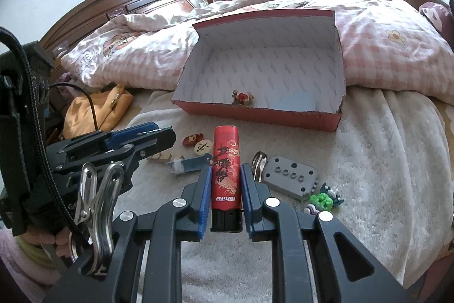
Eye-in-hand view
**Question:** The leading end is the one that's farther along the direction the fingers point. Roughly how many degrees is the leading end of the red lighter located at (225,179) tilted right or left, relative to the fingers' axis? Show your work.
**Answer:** Ends: upper (224,126); lower (227,232)
Axis, lower to upper (right, down, forward): (-0.02, -0.84, 0.54)
Fingers: (0.00, -0.40, 0.92)
Result: 2 deg left

